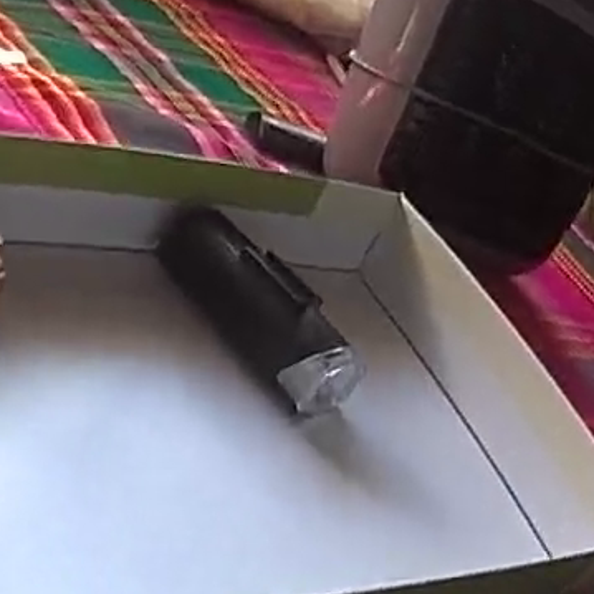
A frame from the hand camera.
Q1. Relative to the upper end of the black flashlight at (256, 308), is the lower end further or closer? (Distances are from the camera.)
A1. Closer

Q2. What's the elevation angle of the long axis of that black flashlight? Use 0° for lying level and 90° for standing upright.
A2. 0°

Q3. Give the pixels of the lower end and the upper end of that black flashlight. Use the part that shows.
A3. (343, 402) and (166, 217)

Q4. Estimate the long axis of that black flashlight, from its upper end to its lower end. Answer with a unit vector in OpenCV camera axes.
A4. (0.66, 0.65, -0.38)

